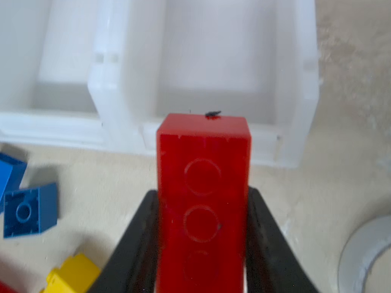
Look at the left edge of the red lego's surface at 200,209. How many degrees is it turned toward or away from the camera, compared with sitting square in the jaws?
away from the camera by 4 deg
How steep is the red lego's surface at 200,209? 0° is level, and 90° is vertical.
19 deg
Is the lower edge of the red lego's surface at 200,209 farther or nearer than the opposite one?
farther
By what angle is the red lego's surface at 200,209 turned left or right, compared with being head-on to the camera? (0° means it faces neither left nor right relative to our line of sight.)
left by 4 deg
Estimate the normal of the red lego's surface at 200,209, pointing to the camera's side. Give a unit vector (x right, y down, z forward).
x=-0.08, y=0.39, z=-0.92
